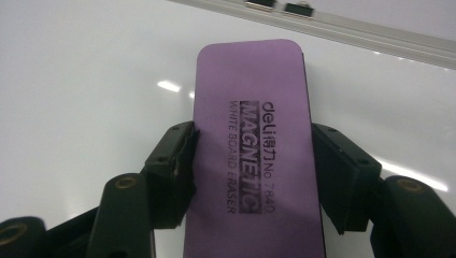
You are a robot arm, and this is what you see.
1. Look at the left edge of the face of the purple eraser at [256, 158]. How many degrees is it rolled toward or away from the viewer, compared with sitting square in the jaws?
7 deg away from the viewer
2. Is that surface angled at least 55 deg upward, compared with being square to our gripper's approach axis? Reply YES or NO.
NO
